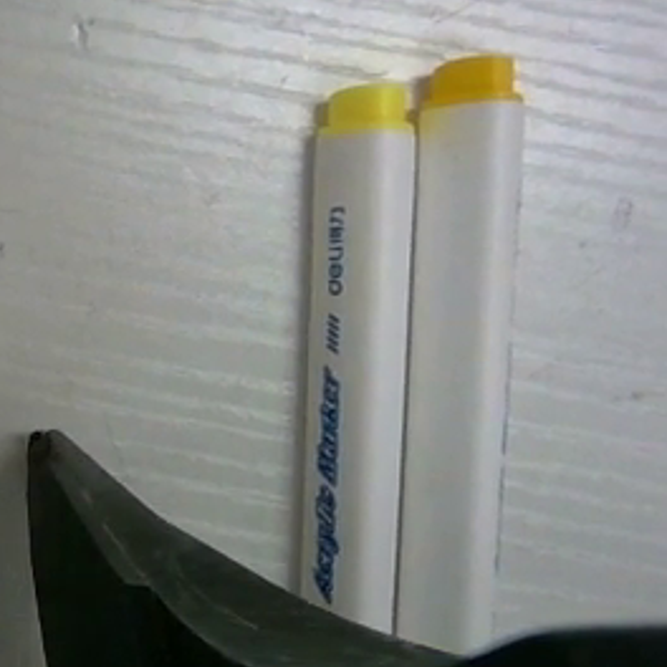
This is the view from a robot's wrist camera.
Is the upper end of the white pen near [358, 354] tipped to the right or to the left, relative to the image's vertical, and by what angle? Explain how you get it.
Ends: upper [372, 84]; lower [343, 623]
Result: Right by 3°
